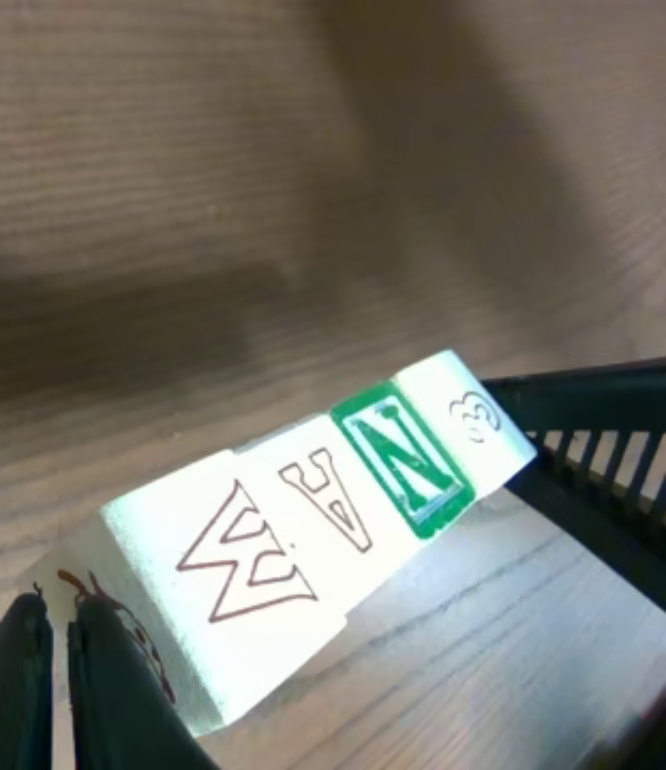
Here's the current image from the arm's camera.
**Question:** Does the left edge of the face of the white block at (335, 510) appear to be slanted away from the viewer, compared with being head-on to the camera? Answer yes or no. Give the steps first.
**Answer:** Normal (right, down, forward): x=0.67, y=-0.53, z=-0.52
Result: No.

